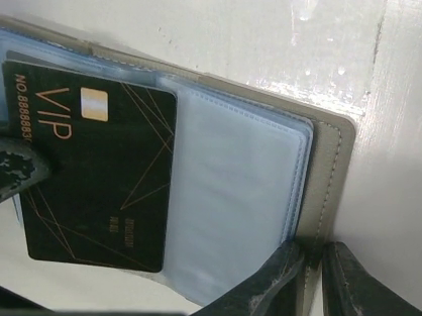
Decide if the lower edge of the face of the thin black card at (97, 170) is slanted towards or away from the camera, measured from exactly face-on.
away

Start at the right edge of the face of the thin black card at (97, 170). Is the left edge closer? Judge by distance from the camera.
nope

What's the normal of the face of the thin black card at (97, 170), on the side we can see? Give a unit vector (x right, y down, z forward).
(-0.11, 0.38, -0.92)

